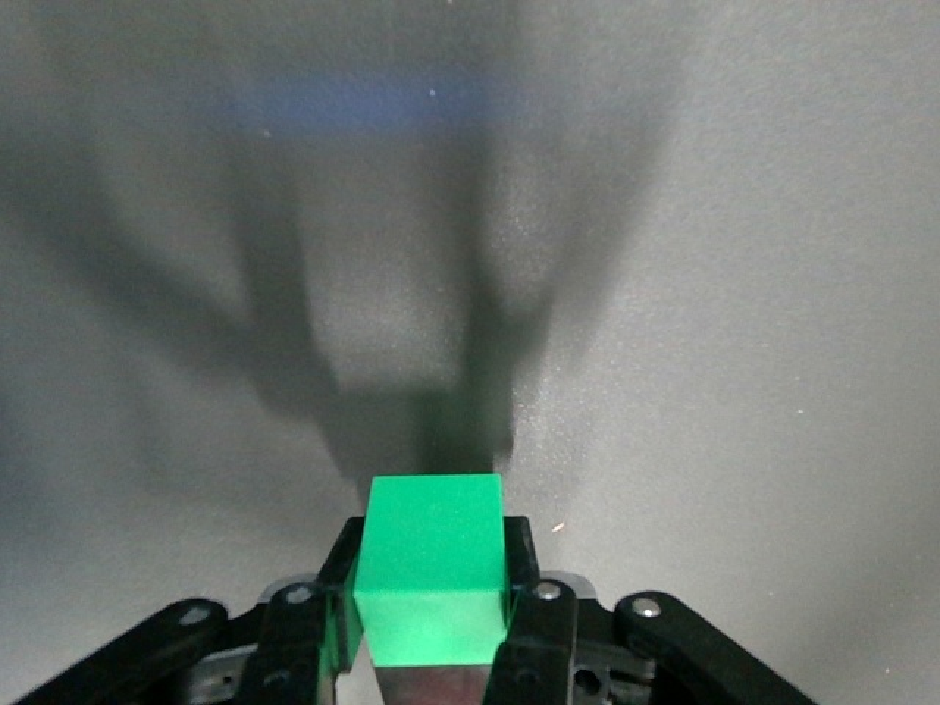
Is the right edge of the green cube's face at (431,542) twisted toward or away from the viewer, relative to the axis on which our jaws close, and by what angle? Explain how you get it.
Normal (right, down, forward): [-0.03, -0.80, -0.60]
Line between the fingertips: [1.00, -0.02, -0.01]
Result: 0 deg
